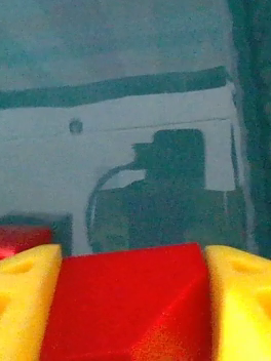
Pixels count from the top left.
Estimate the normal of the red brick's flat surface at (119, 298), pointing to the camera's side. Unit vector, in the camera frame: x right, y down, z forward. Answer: [-0.11, -0.96, -0.27]
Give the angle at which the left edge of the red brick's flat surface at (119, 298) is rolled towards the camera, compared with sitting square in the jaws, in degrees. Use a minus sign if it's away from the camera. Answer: -6
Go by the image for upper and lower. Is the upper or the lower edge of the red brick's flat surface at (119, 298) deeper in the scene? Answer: upper
